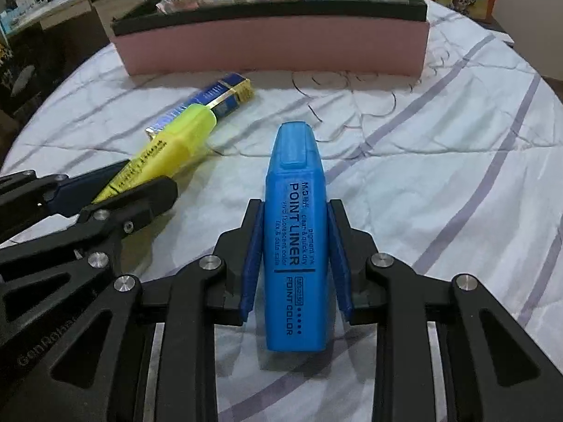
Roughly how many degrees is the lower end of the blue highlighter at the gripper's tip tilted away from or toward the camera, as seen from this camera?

toward the camera by 16°

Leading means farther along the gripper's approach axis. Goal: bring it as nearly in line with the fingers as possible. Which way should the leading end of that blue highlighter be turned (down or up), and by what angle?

turn it down by 41°

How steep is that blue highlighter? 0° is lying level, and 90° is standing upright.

11°

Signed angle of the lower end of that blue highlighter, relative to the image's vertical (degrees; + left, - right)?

-1

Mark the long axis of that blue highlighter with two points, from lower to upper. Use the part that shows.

column 295, row 351 and column 293, row 122

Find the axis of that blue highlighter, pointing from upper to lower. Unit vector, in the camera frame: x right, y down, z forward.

(-0.01, 0.94, -0.33)

